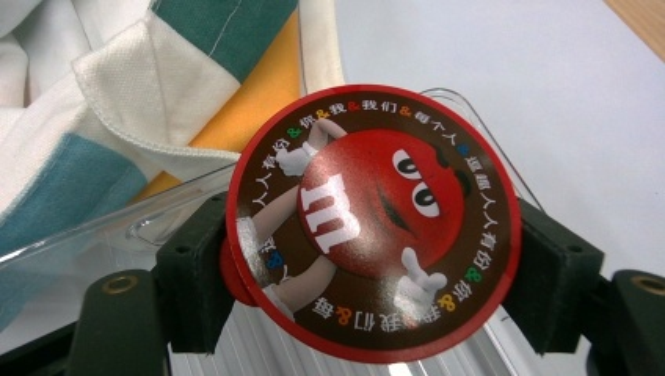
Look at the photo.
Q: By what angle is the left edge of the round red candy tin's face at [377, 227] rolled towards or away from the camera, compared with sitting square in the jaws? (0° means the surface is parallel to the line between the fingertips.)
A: Towards by 1 degree
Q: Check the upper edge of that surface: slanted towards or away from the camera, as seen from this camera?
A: Away
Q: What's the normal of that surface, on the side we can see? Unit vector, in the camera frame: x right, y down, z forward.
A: x=0.03, y=-0.31, z=-0.95
